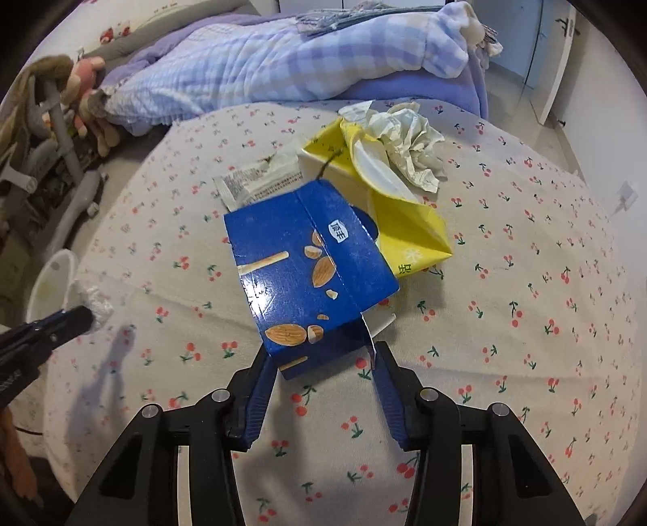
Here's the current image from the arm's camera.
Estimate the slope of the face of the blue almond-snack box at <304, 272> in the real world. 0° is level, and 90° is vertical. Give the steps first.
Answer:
Normal (right, down, forward): [-0.05, -0.48, -0.88]
Up: [-0.07, -0.50, -0.86]
Result: 2°
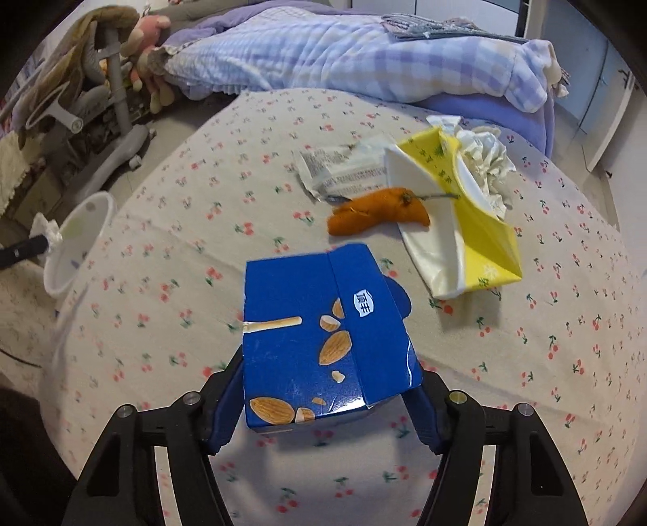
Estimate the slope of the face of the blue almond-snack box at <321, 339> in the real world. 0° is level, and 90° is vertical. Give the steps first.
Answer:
Normal (right, down, forward): [0.00, -0.60, -0.80]
Up: [-0.05, -0.50, -0.86]
Result: 7°
